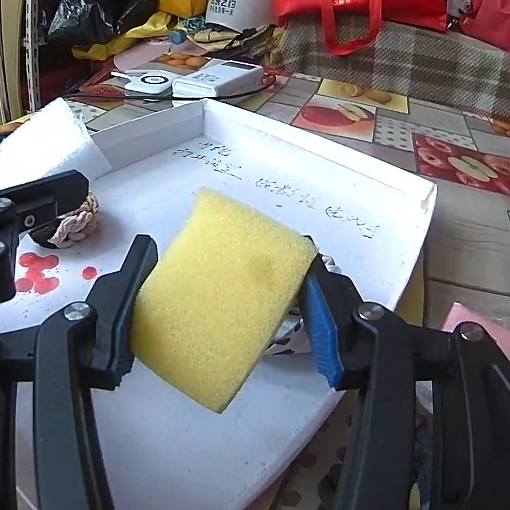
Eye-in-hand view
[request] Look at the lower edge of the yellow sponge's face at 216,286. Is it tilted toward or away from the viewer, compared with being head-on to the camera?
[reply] toward
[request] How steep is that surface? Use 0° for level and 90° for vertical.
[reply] 26°
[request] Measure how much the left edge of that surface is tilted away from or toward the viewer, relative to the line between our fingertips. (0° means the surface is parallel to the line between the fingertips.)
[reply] 0°
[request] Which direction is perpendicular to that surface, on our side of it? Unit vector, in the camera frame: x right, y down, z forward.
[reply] [0.08, -0.34, -0.94]
